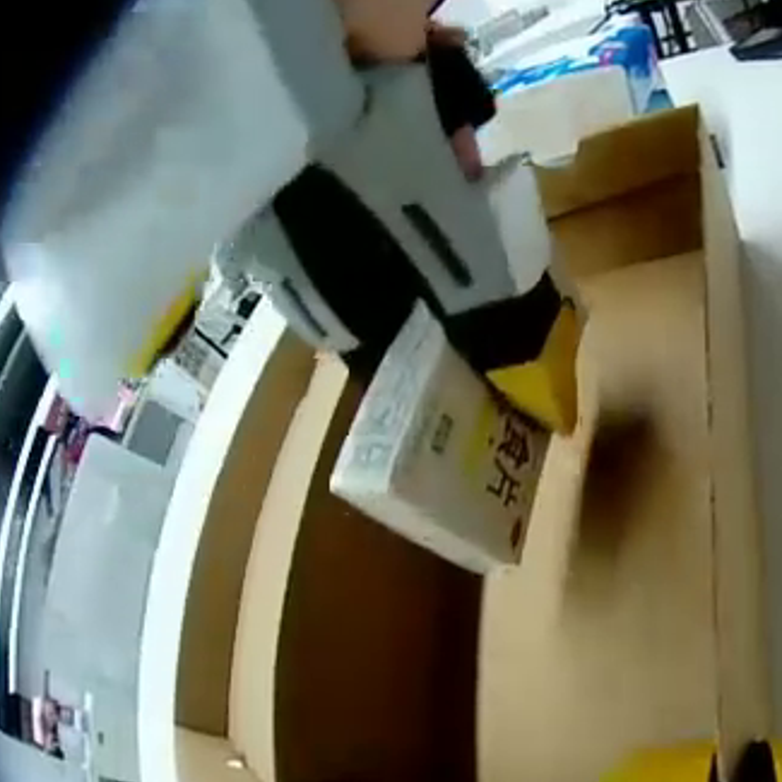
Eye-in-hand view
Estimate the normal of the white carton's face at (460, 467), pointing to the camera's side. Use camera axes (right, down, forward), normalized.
[0.61, -0.12, -0.78]
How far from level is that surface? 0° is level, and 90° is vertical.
89 deg
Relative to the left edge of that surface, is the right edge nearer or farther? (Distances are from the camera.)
Farther
